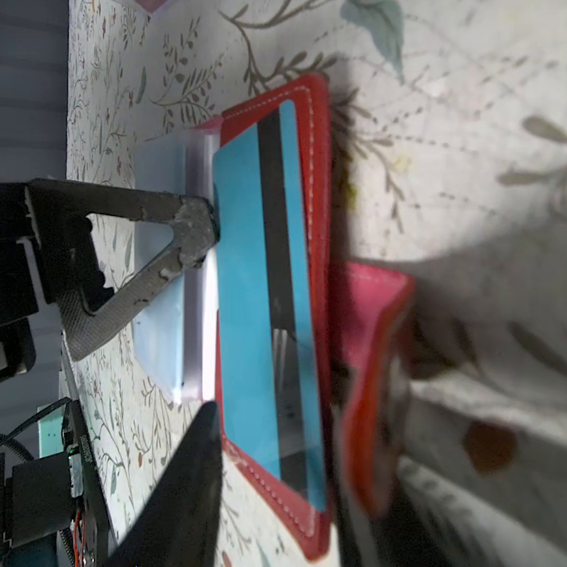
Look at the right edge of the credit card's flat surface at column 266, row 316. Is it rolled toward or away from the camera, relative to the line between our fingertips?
toward

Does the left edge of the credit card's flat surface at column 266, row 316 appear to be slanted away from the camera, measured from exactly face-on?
yes

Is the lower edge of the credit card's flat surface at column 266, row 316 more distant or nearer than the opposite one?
more distant

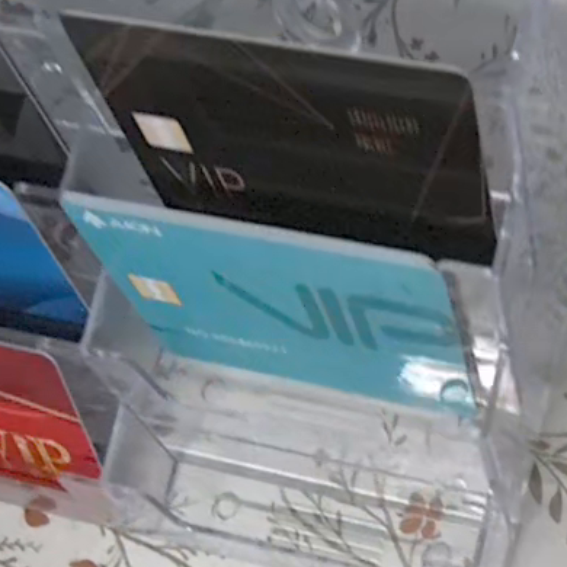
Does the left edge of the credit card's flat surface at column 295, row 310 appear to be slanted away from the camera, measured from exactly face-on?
yes

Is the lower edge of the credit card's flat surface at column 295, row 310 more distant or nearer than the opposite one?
more distant

